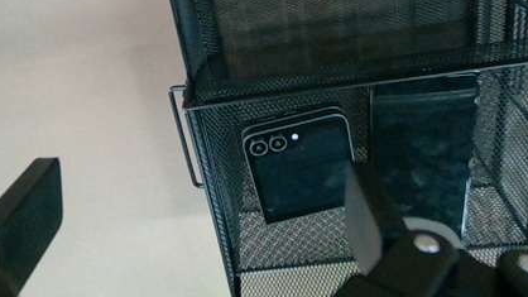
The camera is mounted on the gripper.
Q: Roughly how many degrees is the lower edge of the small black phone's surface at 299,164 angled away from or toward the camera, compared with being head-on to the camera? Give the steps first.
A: Normal (right, down, forward): x=0.12, y=0.63, z=-0.77
Result: Away by 42°.
